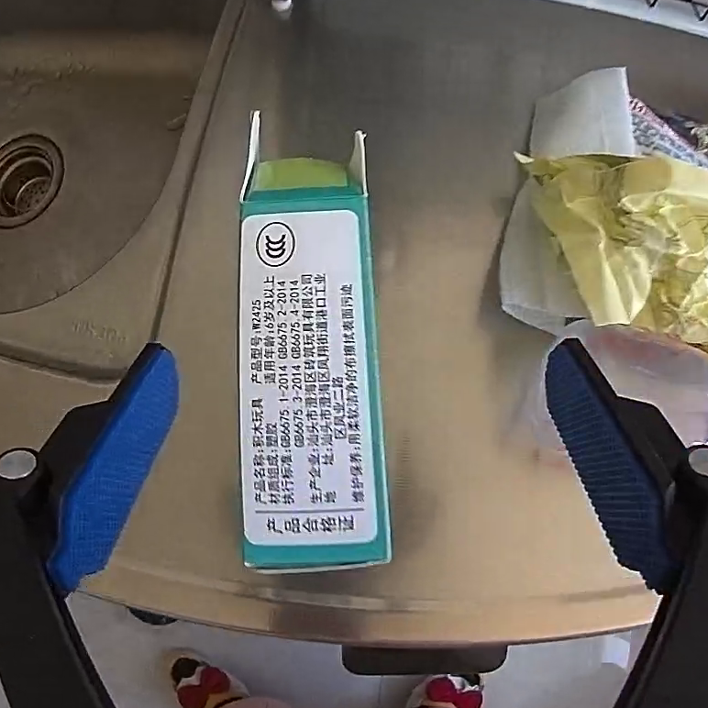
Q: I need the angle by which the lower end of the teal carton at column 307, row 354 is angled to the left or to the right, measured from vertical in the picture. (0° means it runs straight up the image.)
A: right by 2 degrees
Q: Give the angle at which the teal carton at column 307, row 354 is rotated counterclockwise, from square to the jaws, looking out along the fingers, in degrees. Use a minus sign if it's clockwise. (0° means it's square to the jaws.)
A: 5
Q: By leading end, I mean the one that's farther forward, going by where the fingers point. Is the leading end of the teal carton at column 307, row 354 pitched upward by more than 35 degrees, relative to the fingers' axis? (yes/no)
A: yes
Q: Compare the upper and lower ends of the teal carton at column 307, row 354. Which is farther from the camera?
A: upper
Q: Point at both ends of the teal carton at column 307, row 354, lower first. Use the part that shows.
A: column 320, row 571 and column 301, row 134
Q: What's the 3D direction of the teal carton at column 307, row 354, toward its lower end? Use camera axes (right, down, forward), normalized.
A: x=0.06, y=0.98, z=-0.19
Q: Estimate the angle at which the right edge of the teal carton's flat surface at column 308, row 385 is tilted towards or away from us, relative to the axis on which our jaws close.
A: away by 1 degree
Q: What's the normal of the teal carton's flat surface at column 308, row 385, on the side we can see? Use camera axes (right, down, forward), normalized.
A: x=0.01, y=-0.18, z=-0.98
